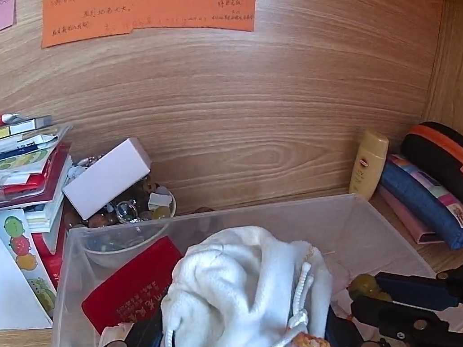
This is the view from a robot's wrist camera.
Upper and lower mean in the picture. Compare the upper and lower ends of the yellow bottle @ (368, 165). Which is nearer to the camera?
upper

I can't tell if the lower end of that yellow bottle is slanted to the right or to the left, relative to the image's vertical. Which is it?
left

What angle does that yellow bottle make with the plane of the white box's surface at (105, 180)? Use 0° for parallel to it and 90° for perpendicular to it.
13 deg

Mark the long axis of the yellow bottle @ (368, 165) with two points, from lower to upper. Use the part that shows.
(360, 197) and (376, 132)

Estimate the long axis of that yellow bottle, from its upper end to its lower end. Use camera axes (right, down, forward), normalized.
[-0.02, 0.90, 0.43]

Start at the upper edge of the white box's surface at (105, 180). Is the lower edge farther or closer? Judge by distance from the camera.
farther

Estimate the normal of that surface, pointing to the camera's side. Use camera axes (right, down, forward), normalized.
[0.29, 0.21, -0.93]

